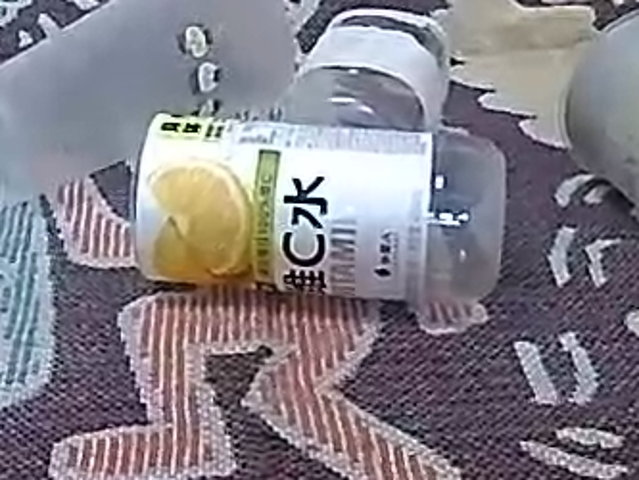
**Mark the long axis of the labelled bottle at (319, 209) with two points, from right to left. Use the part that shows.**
(505, 219) and (134, 199)

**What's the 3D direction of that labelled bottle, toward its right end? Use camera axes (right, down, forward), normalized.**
[1.00, 0.05, -0.07]

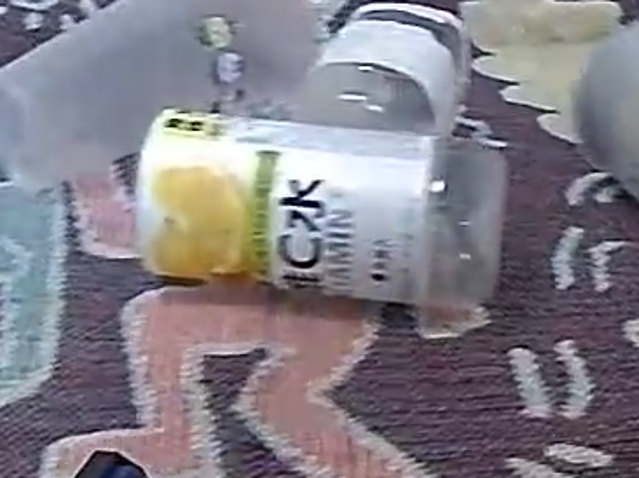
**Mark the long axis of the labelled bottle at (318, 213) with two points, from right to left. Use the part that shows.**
(503, 235) and (134, 189)

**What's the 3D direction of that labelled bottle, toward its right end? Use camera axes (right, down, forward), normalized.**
[0.98, 0.12, -0.13]

